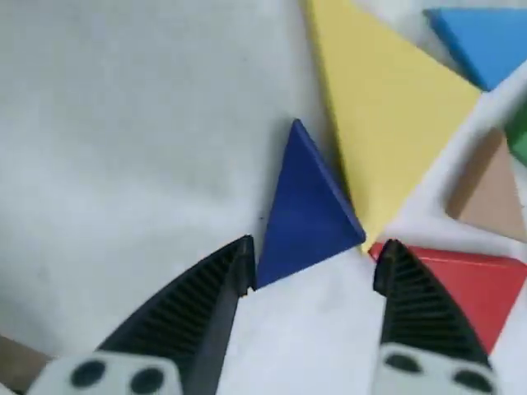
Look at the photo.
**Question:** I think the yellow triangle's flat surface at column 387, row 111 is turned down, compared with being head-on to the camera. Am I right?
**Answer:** Yes.

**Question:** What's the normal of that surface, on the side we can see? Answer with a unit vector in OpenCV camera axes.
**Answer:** (0.05, 0.35, -0.93)

